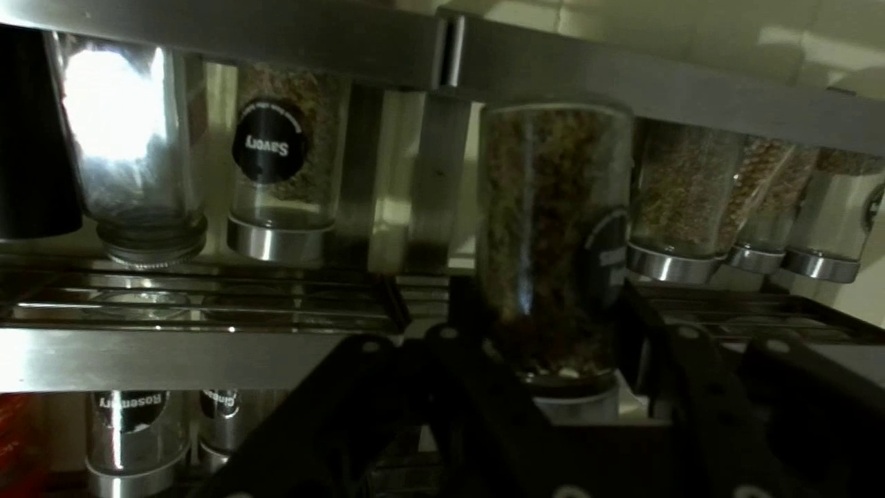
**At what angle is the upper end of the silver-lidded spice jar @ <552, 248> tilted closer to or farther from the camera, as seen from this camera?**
7 degrees closer.

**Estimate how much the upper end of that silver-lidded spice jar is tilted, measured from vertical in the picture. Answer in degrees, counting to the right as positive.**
2

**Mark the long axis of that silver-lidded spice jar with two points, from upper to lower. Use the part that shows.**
<557, 97> and <547, 398>

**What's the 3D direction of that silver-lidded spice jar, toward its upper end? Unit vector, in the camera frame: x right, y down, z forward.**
[0.01, -0.99, -0.11]

